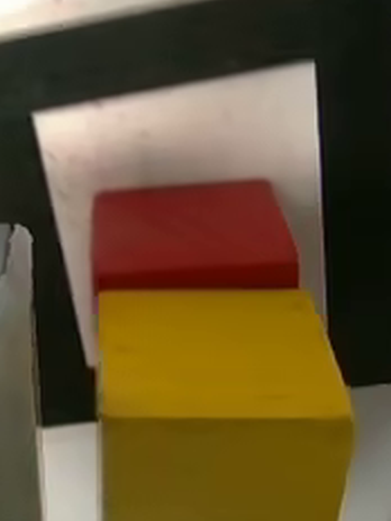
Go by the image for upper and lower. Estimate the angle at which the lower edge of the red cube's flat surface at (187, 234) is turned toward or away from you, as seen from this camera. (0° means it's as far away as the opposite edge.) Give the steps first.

Normal (right, down, forward): [-0.03, -0.87, -0.50]
Result: 62° toward me

